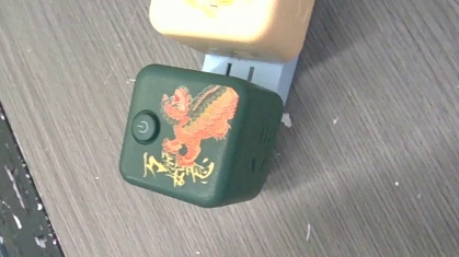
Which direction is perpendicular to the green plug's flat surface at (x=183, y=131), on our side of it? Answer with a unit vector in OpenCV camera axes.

(-0.36, -0.06, -0.93)

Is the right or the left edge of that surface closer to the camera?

right

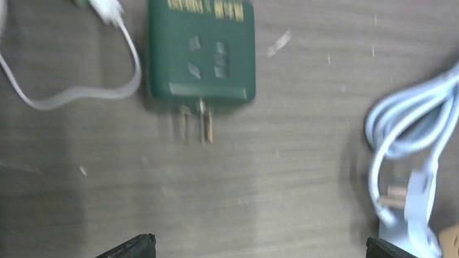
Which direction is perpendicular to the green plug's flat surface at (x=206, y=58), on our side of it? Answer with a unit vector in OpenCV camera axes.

(0.29, -0.07, -0.95)

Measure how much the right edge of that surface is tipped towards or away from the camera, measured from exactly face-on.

14 degrees away

